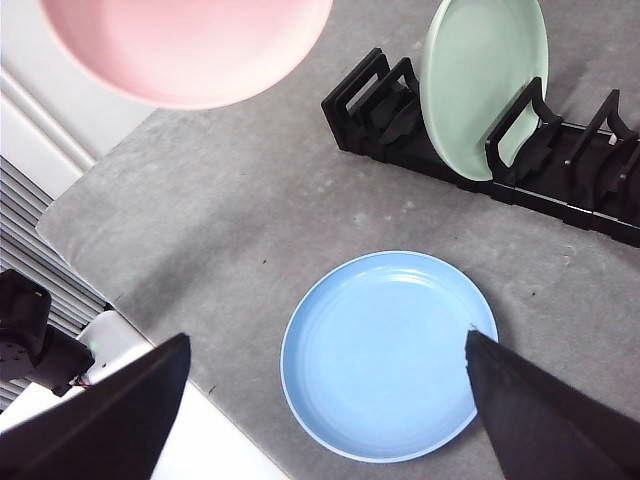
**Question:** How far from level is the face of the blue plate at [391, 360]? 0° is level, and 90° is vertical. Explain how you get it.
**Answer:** Normal (right, down, forward): (-0.34, -0.60, -0.72)
Up: (-0.35, -0.58, -0.74)
Result: 2 deg

